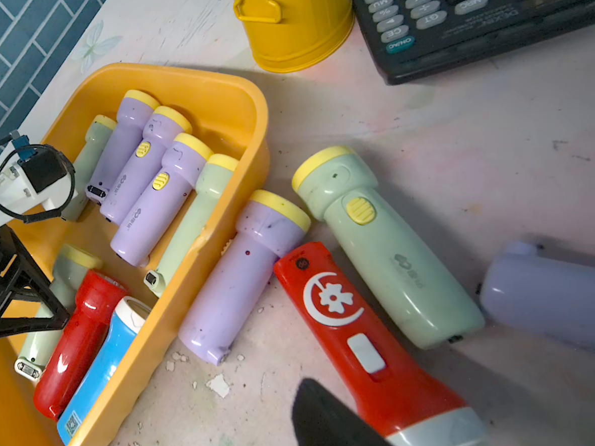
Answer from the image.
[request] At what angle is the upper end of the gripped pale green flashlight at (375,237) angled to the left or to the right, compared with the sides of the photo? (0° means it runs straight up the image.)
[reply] 37° to the left.
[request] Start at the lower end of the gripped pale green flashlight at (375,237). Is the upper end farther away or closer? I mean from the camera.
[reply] Farther away.
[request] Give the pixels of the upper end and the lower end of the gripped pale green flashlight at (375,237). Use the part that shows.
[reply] (312,155) and (452,340)
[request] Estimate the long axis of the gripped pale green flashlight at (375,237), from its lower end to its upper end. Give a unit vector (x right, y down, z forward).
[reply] [-0.48, -0.80, 0.35]
